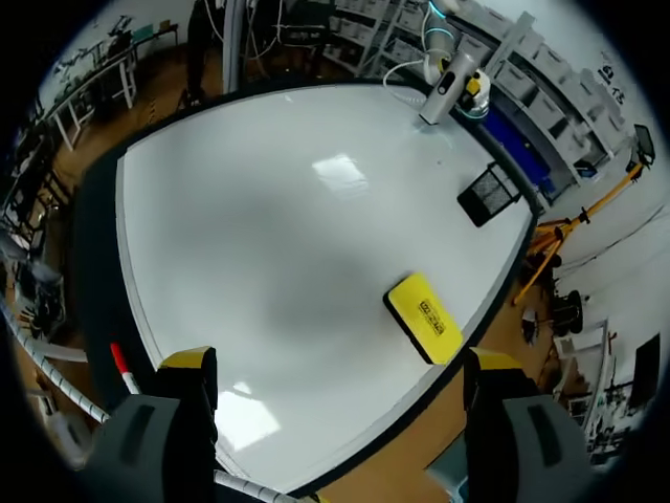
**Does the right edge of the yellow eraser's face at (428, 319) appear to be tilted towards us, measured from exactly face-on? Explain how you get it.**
Normal (right, down, forward): [0.13, -0.38, -0.91]
Result: No

